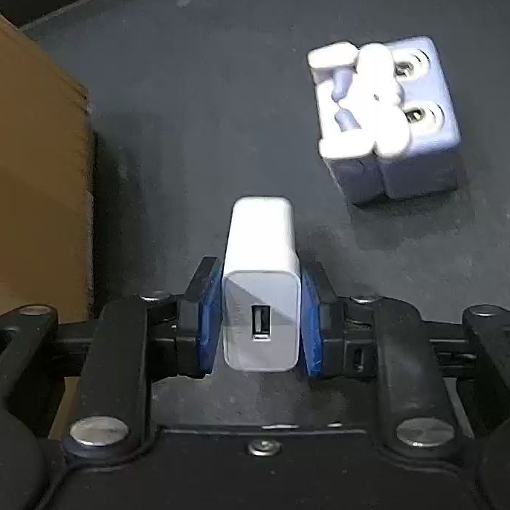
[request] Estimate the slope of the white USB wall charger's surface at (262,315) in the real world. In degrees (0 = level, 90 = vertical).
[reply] 43 deg
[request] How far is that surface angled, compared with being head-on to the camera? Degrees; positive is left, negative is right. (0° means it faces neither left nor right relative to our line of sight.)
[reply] 1
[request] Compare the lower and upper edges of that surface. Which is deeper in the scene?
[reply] lower
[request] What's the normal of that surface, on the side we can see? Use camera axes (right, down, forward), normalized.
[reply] [-0.03, 0.38, -0.92]
